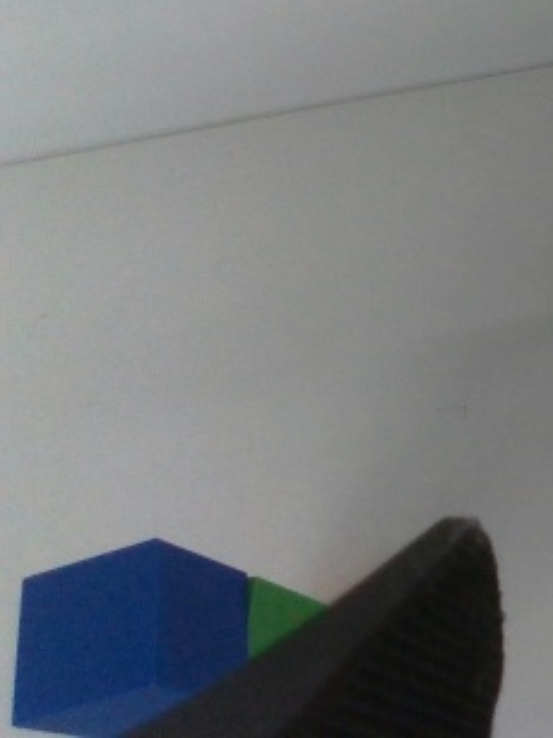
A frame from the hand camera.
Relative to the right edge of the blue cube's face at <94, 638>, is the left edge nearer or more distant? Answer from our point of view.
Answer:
More distant
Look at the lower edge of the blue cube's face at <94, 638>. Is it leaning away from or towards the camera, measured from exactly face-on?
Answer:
Towards the camera
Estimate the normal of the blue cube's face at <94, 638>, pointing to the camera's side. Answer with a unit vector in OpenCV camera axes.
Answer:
[-0.54, -0.32, -0.78]
